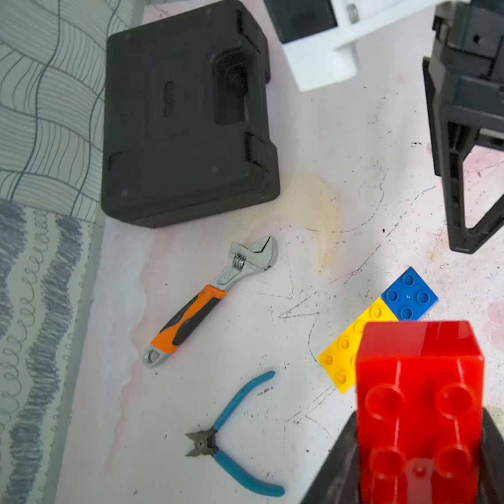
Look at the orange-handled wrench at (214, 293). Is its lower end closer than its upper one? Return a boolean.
False
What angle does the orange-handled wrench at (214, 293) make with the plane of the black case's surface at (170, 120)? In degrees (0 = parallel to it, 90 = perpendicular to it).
1°
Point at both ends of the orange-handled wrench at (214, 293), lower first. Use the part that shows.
(143, 364) and (270, 236)
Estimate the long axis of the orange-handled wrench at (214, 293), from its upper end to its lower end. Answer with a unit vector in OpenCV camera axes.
[-0.65, 0.70, 0.28]
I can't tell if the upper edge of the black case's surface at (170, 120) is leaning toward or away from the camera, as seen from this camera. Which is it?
Away
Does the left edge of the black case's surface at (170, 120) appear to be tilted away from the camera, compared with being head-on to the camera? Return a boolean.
True
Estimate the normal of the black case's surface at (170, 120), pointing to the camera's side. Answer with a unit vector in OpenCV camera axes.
[-0.57, -0.19, -0.80]
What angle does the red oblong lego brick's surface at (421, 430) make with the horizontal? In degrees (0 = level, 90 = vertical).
18°
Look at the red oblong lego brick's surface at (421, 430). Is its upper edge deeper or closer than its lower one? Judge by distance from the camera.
Closer
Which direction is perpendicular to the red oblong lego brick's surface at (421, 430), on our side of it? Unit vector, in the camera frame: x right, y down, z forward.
[-0.52, 0.11, -0.84]
